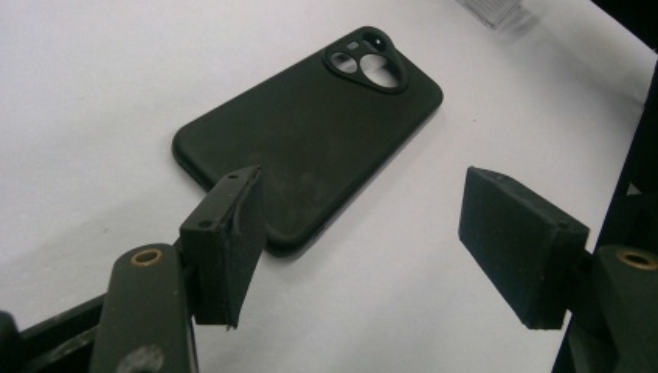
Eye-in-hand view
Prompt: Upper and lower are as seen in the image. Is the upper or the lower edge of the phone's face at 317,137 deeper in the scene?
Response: upper

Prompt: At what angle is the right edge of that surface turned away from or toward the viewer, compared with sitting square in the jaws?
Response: away by 18°

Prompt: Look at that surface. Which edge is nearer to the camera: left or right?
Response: left

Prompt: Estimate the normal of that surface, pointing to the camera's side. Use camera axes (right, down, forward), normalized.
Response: (0.31, -0.46, -0.83)

